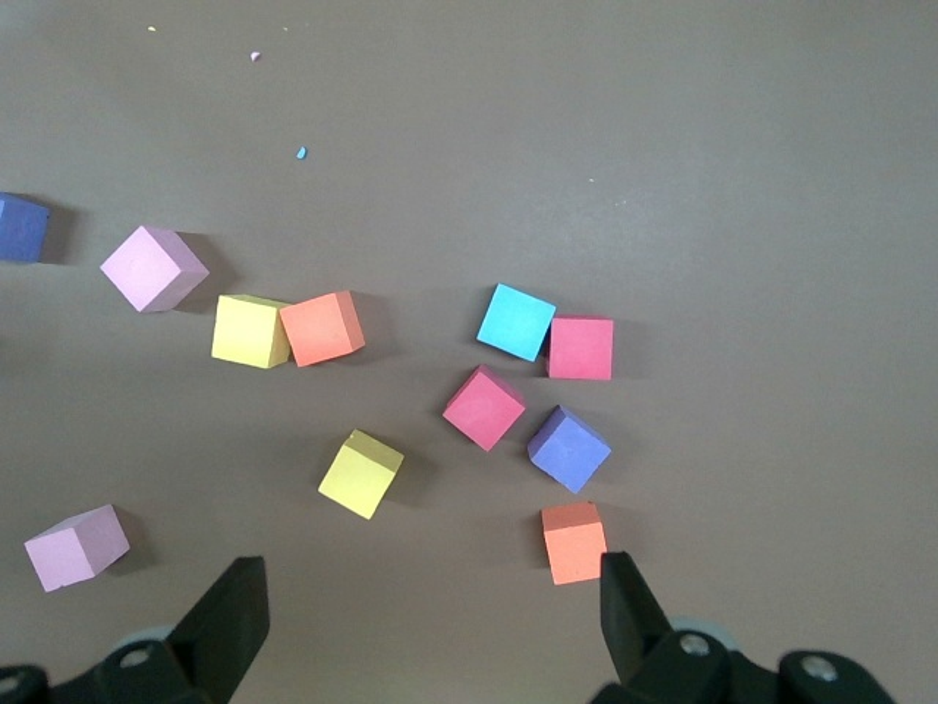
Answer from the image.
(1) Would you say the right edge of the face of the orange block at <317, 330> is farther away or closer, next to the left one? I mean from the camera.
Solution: closer
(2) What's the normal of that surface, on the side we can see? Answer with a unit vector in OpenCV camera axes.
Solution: [-0.07, 0.14, -0.99]
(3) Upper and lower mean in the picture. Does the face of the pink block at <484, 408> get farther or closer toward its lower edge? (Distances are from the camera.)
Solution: farther
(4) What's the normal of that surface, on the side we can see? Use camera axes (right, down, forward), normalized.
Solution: [-0.05, 0.12, -0.99]
